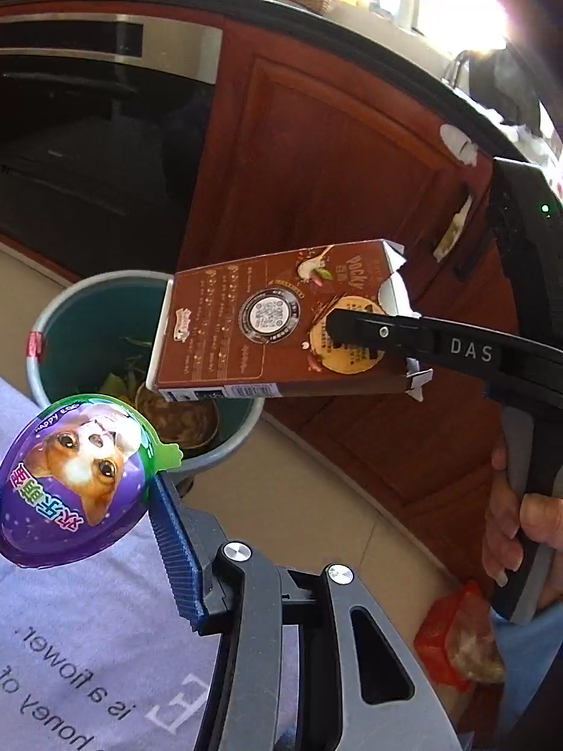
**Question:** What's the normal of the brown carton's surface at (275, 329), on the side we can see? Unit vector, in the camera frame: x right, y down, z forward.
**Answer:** (-0.23, -0.39, -0.89)

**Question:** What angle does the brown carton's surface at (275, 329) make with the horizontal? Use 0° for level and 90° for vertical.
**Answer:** 42 deg.

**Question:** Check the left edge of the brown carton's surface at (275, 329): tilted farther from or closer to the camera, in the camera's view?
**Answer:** Farther.

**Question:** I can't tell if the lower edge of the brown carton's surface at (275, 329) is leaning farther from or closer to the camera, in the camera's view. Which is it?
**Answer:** Closer.

